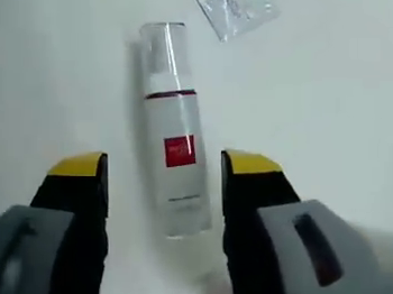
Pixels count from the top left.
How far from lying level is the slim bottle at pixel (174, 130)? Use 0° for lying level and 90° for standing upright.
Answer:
0 degrees
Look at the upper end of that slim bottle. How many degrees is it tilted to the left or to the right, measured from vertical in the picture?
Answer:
Left by 8 degrees
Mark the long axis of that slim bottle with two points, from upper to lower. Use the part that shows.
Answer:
(158, 22) and (190, 235)
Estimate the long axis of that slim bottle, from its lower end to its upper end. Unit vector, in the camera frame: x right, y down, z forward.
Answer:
x=-0.15, y=-0.98, z=-0.13
